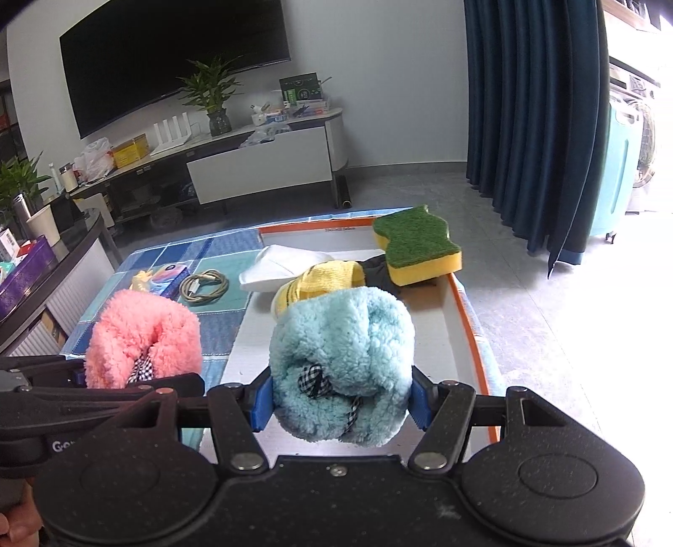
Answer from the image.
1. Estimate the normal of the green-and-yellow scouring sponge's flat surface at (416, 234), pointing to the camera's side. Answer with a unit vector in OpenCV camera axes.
(-0.29, -0.77, -0.57)
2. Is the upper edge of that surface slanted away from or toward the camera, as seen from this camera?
away
